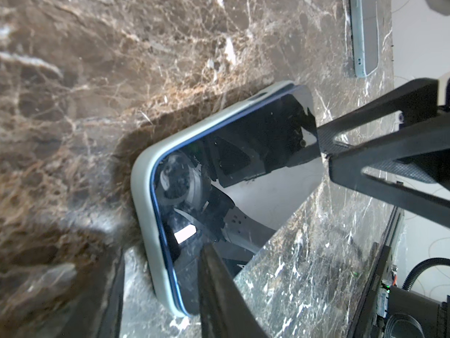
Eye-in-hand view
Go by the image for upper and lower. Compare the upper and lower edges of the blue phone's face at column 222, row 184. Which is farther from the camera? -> the lower edge
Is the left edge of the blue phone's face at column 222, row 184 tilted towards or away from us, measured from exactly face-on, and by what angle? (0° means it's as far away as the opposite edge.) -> 52° towards us
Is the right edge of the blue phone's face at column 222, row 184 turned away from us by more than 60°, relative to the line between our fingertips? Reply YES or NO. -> NO
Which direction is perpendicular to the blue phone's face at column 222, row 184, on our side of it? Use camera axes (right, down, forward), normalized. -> (0.79, 0.12, -0.60)
